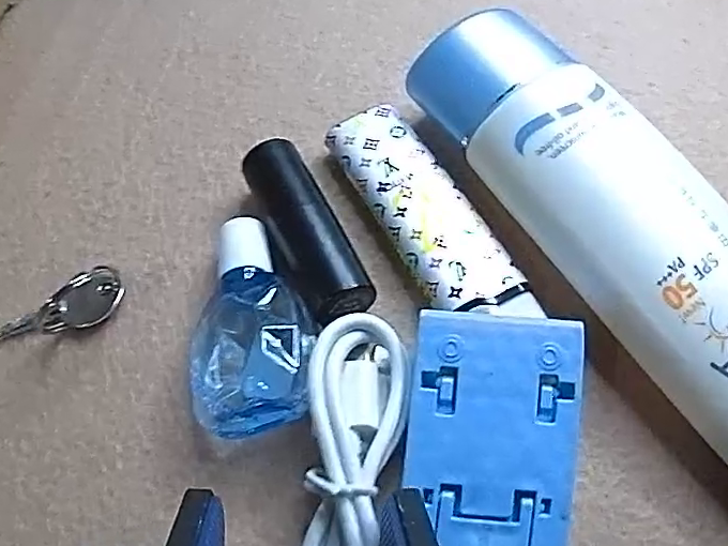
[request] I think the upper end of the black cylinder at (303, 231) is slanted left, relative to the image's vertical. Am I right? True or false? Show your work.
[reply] Ends: upper (259, 144); lower (346, 319)
Result: true
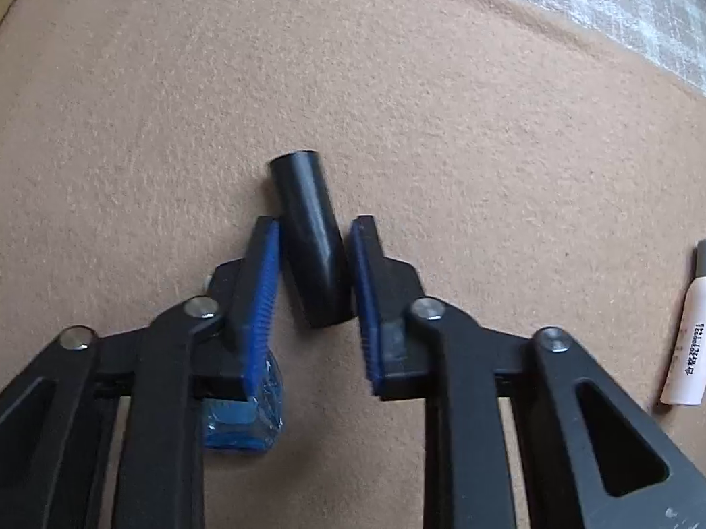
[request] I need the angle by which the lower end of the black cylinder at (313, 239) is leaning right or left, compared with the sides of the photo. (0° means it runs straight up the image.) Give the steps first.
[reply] Ends: lower (333, 325); upper (293, 152)
Result: right by 13°
